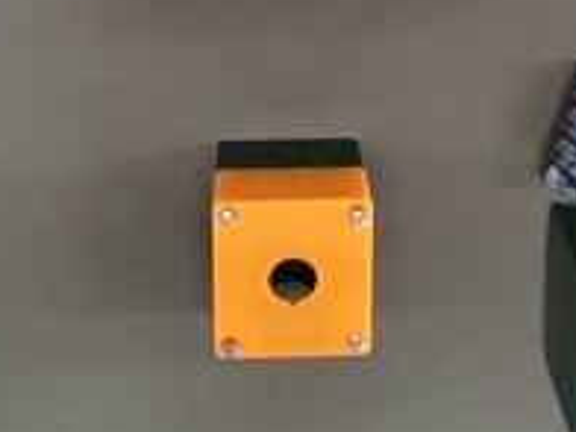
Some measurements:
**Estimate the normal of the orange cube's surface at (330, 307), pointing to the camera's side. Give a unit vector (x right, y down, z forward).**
(0.03, 0.46, -0.89)

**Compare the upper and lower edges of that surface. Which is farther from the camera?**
Lower.

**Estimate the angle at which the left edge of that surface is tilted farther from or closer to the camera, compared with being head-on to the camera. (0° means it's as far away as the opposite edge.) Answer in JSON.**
{"direction": "closer", "degrees": 4}

